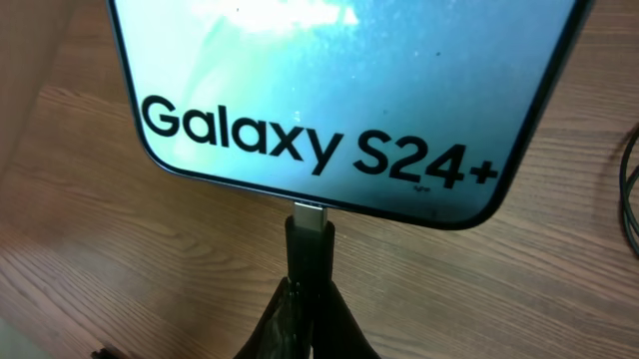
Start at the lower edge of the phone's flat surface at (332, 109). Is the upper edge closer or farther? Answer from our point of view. closer
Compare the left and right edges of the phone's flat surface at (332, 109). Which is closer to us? the right edge
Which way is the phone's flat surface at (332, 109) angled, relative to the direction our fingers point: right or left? left
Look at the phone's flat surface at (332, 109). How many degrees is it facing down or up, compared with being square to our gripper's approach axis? 3° down
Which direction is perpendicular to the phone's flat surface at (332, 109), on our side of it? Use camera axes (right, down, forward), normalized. [-0.19, 0.45, -0.87]
